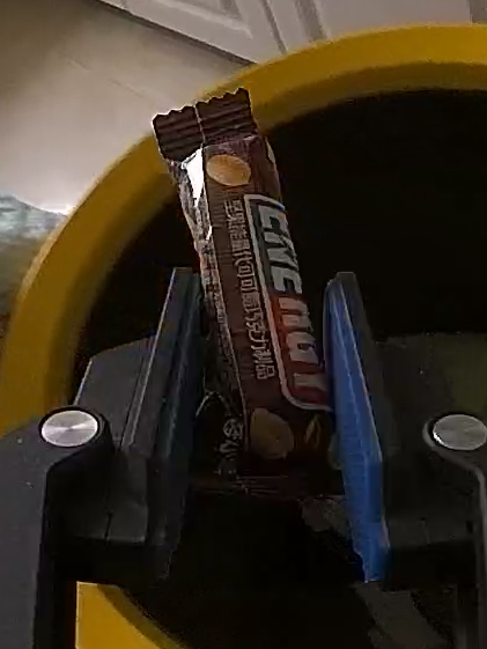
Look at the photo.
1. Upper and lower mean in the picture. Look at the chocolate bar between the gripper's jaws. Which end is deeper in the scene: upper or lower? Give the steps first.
Ends: lower [290, 475]; upper [215, 94]
Axis, upper to lower (right, down, forward): [0.17, 0.93, -0.32]
Result: upper
